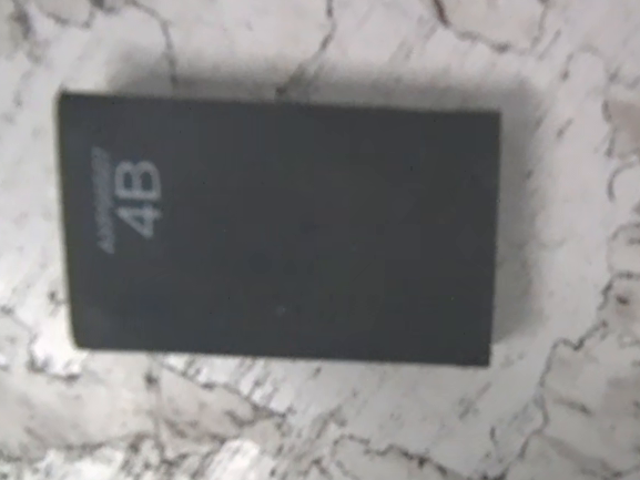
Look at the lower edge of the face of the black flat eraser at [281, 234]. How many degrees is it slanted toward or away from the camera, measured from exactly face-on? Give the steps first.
Normal (right, down, forward): x=-0.18, y=0.14, z=-0.97
Result: 8 deg away

